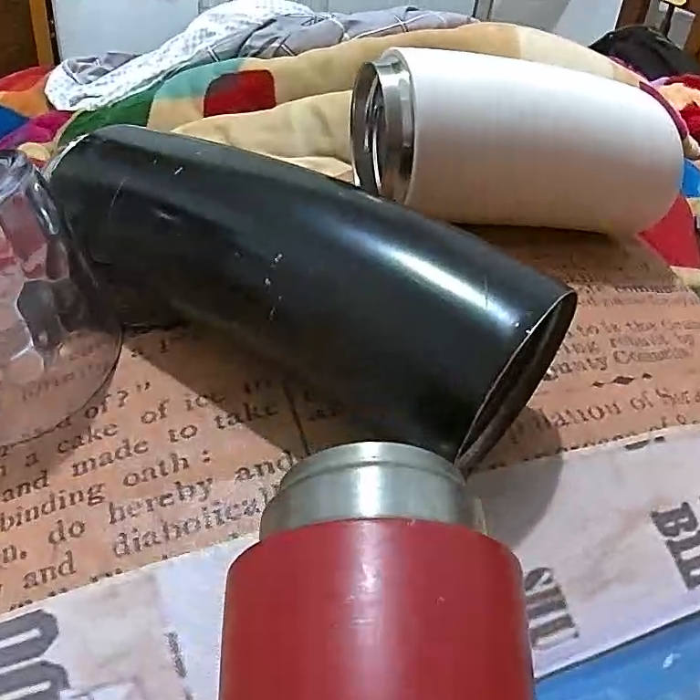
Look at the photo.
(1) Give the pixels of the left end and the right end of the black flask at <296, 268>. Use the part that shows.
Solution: <52, 172> and <527, 403>
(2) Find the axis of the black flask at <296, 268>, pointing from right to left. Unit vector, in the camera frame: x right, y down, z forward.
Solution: [-0.76, -0.47, 0.44]
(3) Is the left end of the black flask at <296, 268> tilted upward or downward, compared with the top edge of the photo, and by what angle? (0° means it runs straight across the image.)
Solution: Up by 26 degrees.
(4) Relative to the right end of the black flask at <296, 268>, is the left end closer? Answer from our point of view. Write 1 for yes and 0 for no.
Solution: 0
